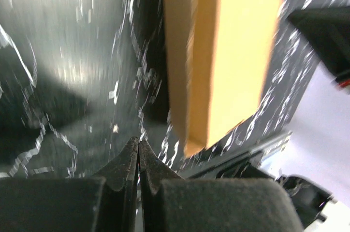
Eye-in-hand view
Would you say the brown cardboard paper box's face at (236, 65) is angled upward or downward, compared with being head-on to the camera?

downward

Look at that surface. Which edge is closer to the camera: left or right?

the left edge

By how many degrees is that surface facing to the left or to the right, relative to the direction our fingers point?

to the right by 40°

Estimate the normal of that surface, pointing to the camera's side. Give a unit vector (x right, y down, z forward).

(0.72, 0.38, -0.58)

